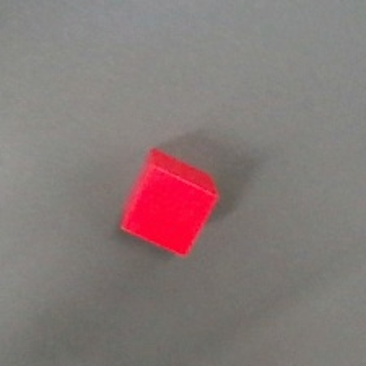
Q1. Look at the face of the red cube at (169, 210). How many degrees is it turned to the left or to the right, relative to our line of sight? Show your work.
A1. Normal (right, down, forward): [0.04, 0.27, -0.96]
Result: right by 1°

